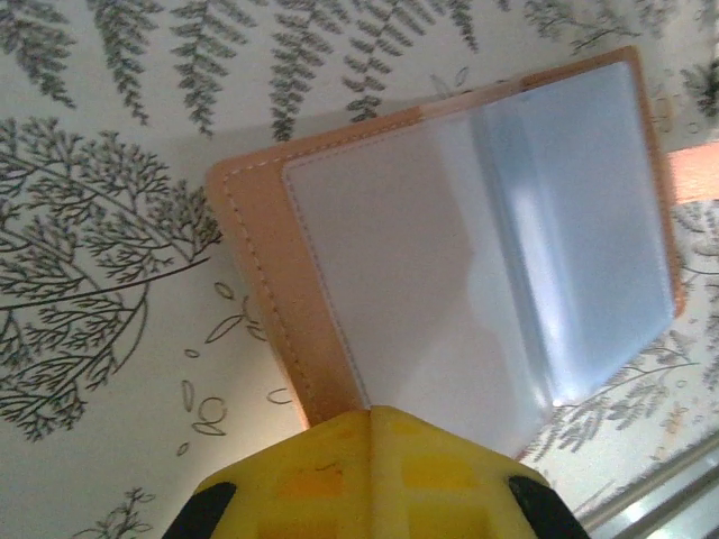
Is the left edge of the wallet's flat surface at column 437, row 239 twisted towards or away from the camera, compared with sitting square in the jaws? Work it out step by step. Normal (right, down, forward): [0.42, 0.03, -0.90]
Line between the fingertips: [1.00, -0.02, -0.02]
Result: towards
